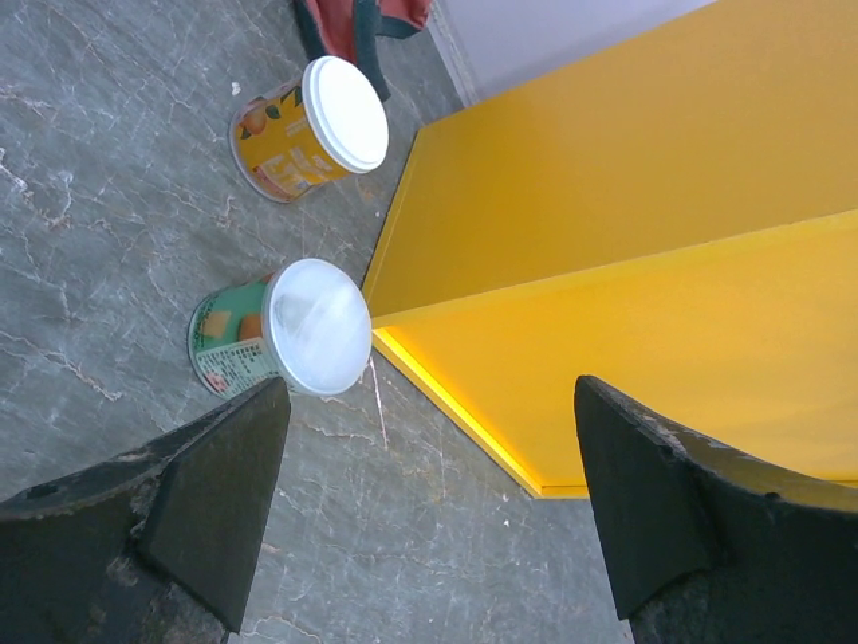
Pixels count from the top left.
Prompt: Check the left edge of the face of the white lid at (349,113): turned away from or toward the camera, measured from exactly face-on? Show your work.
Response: Normal (right, down, forward): (0.80, -0.15, -0.58)
Result: toward

